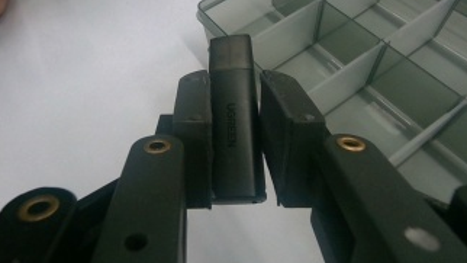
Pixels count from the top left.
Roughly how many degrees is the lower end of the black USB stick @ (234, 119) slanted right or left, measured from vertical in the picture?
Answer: Right by 4 degrees
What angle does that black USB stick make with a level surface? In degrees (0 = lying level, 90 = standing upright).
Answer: 6 degrees
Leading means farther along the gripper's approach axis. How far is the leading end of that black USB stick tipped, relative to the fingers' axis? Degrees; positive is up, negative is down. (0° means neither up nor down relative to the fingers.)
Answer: 47
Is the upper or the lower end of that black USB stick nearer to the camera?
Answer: The lower end
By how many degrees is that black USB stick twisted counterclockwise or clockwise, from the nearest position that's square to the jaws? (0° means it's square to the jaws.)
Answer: Counterclockwise by 2 degrees
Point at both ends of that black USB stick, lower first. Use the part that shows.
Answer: (240, 203) and (229, 36)
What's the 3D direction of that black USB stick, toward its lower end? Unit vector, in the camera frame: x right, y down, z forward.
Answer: (0.05, 0.93, -0.36)
